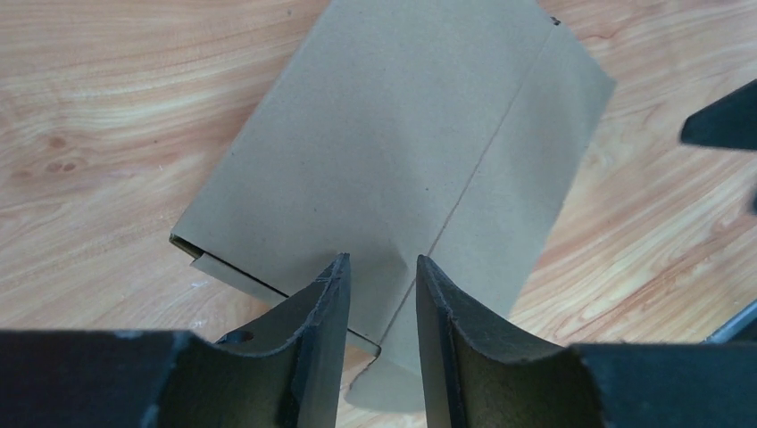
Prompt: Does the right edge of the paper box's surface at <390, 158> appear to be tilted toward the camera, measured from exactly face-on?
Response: Nope.

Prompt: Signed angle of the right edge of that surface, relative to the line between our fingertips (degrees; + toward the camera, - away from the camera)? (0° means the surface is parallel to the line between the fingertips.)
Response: -17

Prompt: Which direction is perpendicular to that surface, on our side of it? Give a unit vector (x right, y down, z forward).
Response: [0.28, -0.05, -0.96]

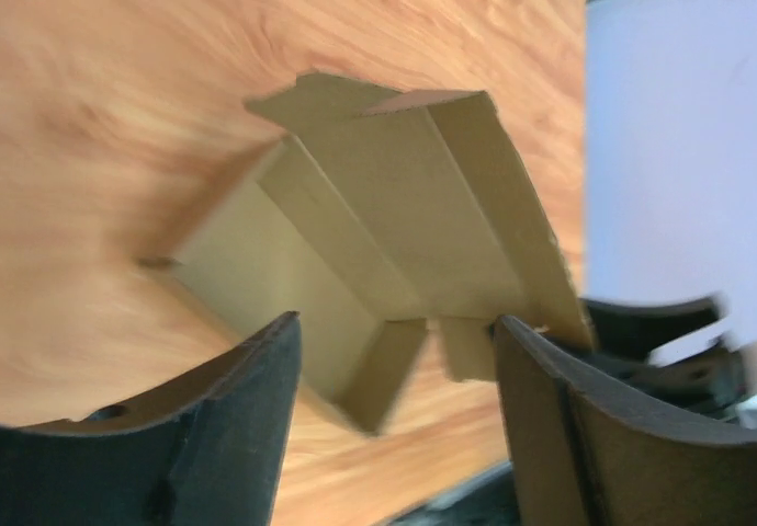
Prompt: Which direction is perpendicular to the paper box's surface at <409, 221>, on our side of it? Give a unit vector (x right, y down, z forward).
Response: [-0.48, 0.73, -0.49]

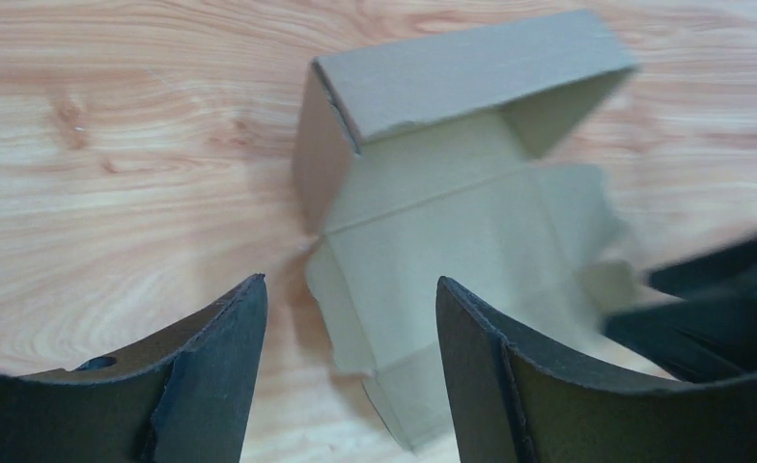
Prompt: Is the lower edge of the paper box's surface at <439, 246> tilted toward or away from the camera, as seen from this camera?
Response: Toward.

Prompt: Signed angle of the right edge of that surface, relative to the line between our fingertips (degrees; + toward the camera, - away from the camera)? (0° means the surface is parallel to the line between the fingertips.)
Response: -17

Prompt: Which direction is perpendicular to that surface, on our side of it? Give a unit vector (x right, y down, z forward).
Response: [0.35, -0.20, -0.92]

